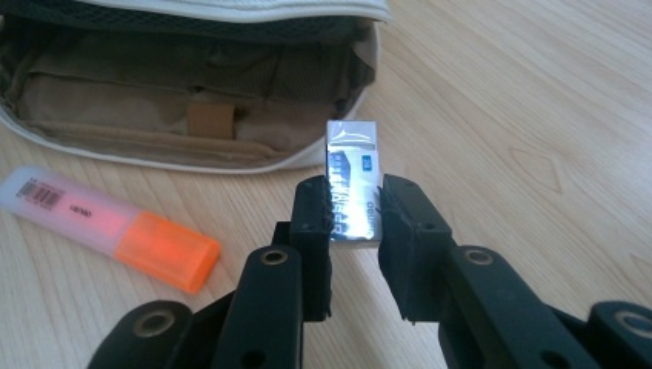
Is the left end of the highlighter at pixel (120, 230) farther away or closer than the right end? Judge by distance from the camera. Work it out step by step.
Ends: left (4, 180); right (210, 270)
Axis, right to left (right, down, forward): (-0.92, -0.31, 0.22)
Result: Farther away.
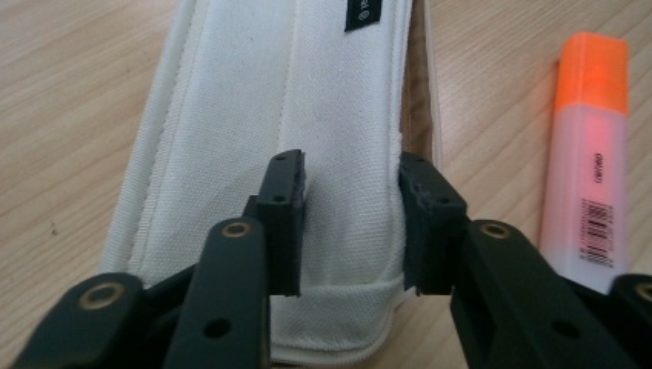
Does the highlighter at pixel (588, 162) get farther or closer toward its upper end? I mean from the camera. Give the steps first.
Ends: upper (597, 29); lower (580, 288)
Axis, lower to upper (right, down, forward): (0.32, -0.89, 0.33)
Result: Farther.
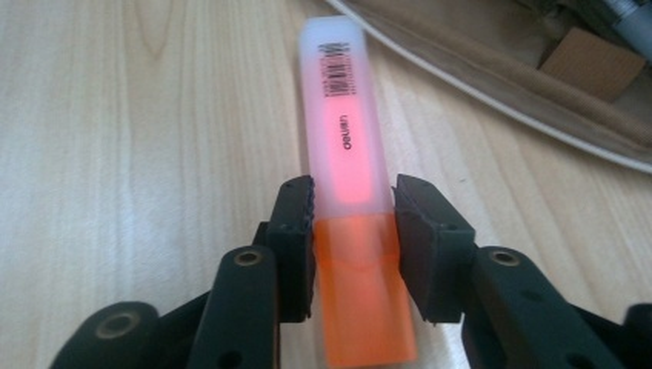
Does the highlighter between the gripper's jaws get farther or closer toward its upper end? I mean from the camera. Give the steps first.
Ends: upper (328, 16); lower (372, 365)
Axis, lower to upper (right, down, forward): (-0.09, -0.91, 0.40)
Result: Farther.
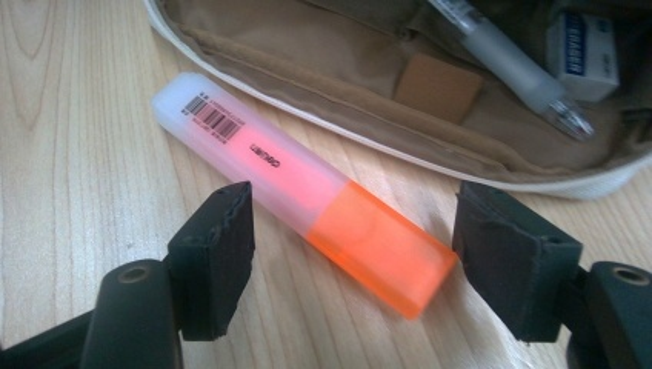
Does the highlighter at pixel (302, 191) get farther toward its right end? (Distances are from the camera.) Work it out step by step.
Ends: right (436, 291); left (162, 87)
Axis, left to right (right, down, forward): (0.78, 0.56, -0.27)
Result: No.
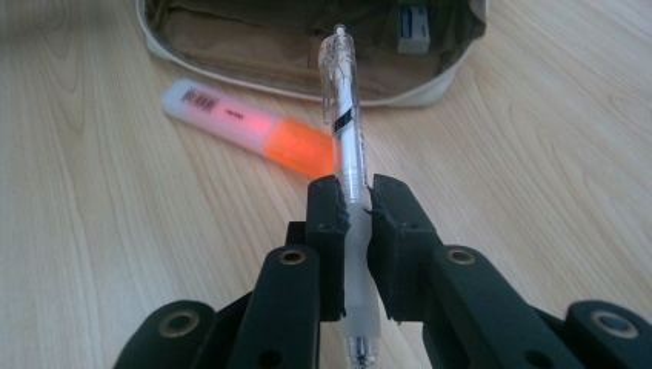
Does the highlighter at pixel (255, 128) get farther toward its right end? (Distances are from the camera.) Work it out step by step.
Ends: right (336, 162); left (163, 90)
Axis, left to right (right, down, forward): (0.87, 0.39, -0.29)
Result: No.
